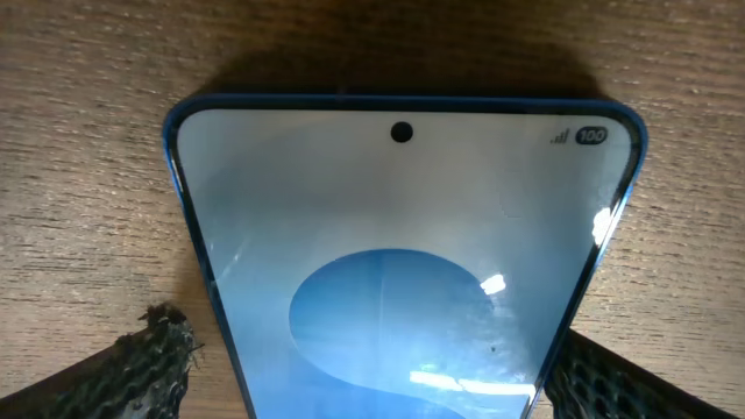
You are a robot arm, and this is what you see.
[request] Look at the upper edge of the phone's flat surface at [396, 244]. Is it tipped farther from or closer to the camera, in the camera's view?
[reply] Closer
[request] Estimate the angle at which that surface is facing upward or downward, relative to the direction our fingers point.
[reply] Down by 5 degrees
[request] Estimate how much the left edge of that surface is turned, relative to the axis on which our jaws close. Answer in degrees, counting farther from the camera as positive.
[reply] 1
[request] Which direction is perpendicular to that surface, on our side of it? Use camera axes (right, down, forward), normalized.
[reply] [-0.02, 0.51, -0.86]
